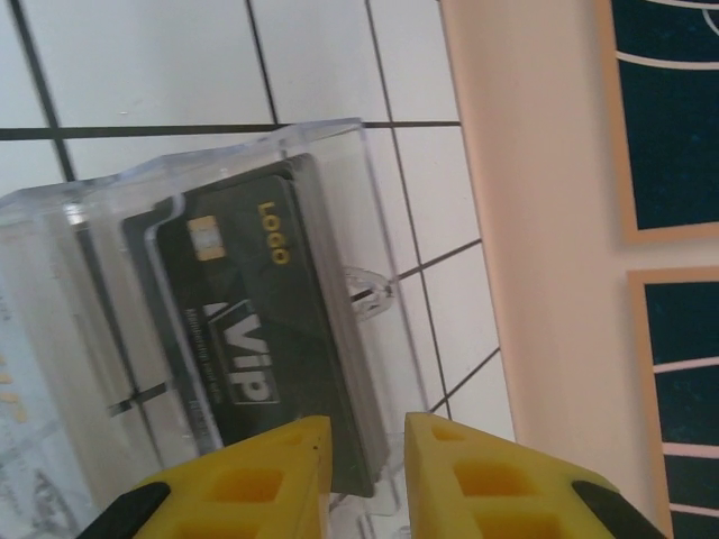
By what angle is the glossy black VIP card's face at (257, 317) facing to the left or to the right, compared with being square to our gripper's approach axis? 13° left
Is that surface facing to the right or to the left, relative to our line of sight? left
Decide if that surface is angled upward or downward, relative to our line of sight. down
